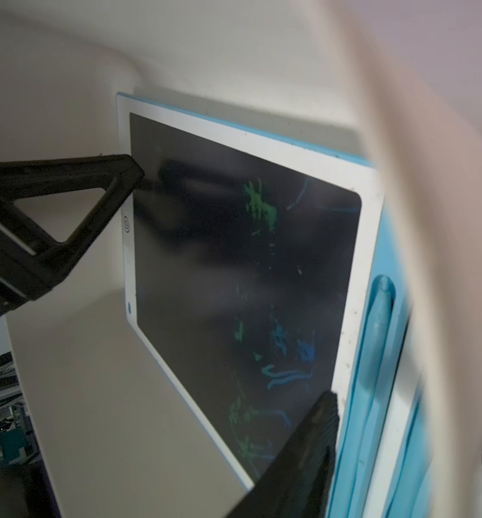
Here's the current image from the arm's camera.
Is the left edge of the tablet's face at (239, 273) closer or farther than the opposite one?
farther

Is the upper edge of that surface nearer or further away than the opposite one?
nearer

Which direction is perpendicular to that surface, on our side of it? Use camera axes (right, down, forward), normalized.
x=-0.87, y=0.18, z=-0.47

